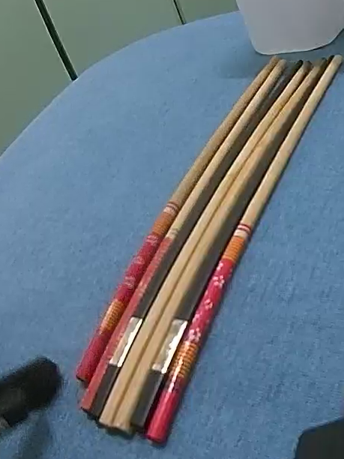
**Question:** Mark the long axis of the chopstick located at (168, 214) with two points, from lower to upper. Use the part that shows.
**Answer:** (81, 381) and (276, 58)

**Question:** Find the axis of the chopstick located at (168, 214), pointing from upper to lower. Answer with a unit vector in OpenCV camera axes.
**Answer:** [-0.43, 0.72, -0.55]

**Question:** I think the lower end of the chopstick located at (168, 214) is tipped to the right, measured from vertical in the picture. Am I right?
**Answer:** No

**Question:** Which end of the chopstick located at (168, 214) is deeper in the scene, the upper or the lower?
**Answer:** The upper end

